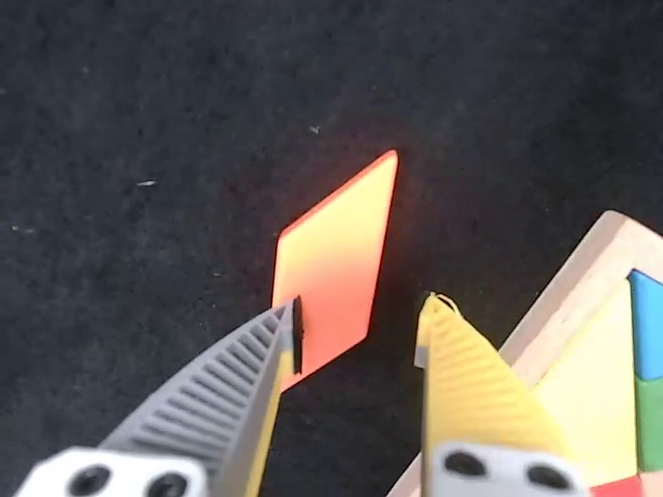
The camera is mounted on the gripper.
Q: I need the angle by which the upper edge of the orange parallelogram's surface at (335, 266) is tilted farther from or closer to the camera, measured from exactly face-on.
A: Closer to the camera by 24 deg.
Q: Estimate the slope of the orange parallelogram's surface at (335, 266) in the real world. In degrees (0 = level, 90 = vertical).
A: 2 deg.
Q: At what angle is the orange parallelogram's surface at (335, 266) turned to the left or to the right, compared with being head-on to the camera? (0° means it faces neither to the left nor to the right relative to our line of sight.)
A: To the right by 5 deg.
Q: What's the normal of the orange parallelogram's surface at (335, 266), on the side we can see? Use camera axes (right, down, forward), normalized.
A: x=0.07, y=0.37, z=-0.93
